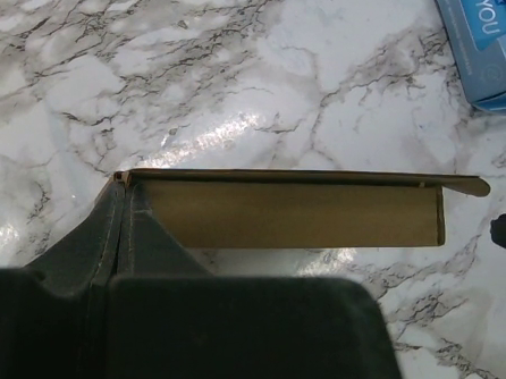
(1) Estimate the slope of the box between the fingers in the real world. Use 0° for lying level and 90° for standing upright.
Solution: 0°
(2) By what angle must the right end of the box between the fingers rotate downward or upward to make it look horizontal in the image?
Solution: turn it 1° up
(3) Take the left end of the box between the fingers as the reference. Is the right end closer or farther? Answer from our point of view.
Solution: farther
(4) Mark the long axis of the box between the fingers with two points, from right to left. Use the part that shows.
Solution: <491, 213> and <113, 207>
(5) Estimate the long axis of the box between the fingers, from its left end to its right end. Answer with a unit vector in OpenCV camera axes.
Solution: x=0.92, y=0.01, z=0.40
